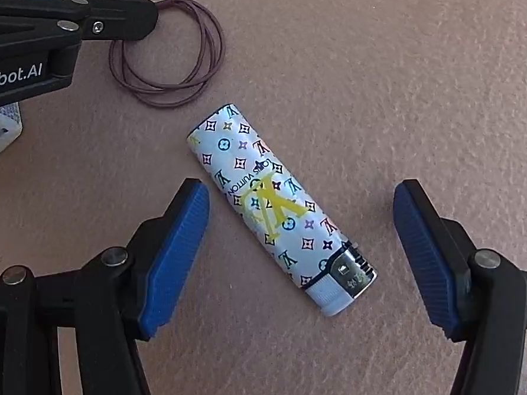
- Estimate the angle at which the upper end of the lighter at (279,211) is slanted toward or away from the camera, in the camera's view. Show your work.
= Ends: upper (211,114); lower (351,303)
Axis, lower to upper (right, down, forward): (-0.57, -0.81, 0.16)
Result: 7 degrees away
